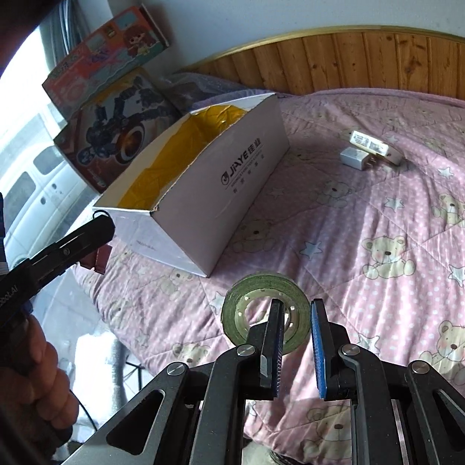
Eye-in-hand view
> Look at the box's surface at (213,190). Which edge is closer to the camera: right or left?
The left edge.
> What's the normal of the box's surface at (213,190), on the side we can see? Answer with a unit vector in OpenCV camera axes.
[0.79, 0.15, -0.60]
